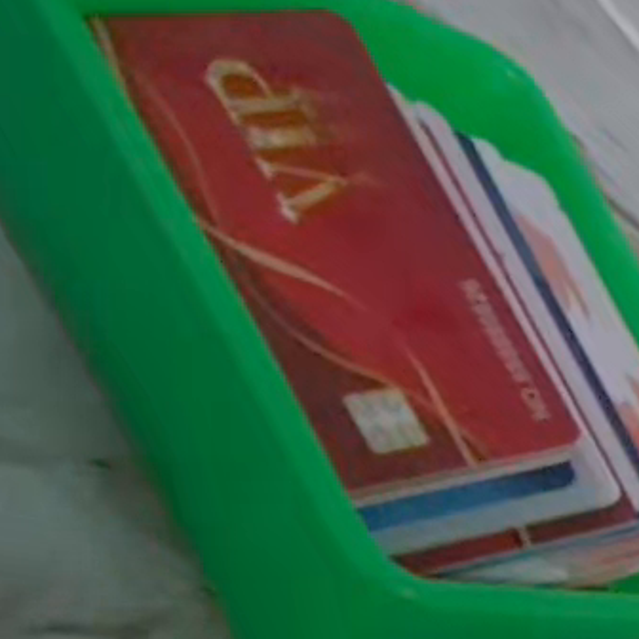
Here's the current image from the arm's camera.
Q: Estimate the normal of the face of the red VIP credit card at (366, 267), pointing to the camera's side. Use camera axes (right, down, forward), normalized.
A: (-0.07, -0.55, -0.83)
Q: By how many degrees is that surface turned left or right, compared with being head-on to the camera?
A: 3° left.
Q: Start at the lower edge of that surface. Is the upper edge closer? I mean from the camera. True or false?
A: False.
